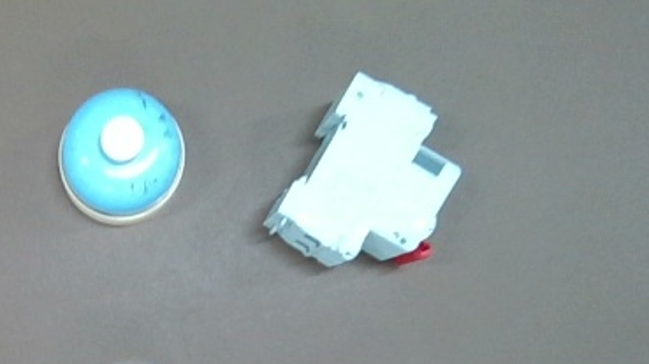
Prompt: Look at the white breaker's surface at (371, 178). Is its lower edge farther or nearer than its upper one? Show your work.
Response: Normal (right, down, forward): [0.27, -0.23, -0.94]
Result: nearer

